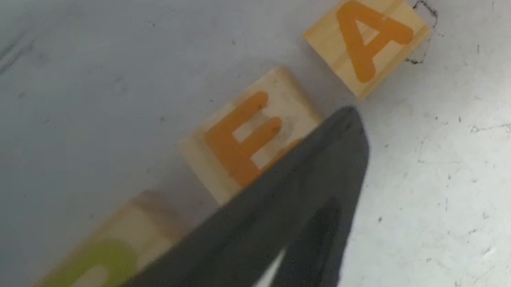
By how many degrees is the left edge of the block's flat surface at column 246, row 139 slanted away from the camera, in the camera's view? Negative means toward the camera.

11

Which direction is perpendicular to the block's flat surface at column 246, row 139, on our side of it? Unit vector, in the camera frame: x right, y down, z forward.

(-0.18, 0.10, -0.98)

